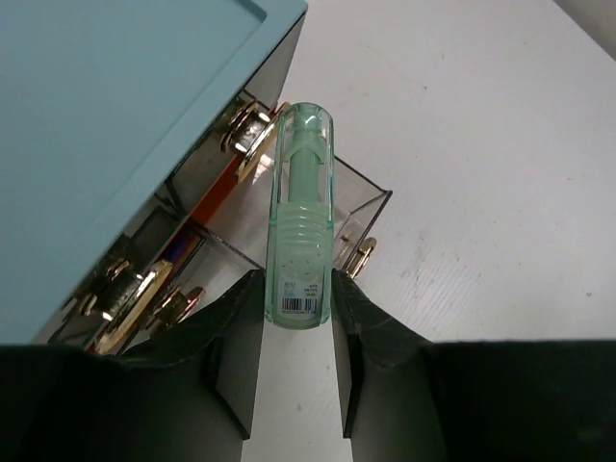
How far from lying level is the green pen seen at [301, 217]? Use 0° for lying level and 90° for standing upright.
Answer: 5°
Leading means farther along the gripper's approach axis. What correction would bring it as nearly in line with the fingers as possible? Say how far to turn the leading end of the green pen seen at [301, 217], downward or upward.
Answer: Turn it down by 36°
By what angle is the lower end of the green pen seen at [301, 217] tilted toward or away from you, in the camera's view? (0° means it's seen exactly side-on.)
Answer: Toward by 7°
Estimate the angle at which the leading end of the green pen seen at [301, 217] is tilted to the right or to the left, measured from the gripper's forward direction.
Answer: Right by 4°
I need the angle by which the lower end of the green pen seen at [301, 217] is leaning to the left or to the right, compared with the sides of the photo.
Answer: Left by 3°
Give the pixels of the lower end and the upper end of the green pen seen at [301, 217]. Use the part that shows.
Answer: [295, 328] and [307, 103]
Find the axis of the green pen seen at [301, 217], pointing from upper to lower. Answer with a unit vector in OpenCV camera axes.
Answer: [-0.05, 1.00, -0.07]
